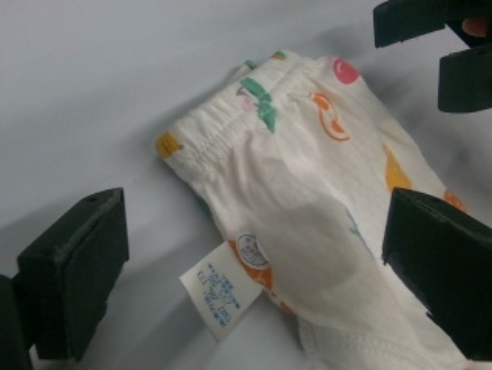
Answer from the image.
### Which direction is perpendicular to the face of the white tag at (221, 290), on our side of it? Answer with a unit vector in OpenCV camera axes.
x=0.42, y=-0.42, z=-0.81

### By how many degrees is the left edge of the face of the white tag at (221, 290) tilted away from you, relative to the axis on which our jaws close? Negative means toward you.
-22

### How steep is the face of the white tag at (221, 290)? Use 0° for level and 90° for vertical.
3°

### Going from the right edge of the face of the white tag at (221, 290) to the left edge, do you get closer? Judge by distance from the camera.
yes

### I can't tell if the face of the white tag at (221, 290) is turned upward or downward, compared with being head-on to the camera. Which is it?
upward

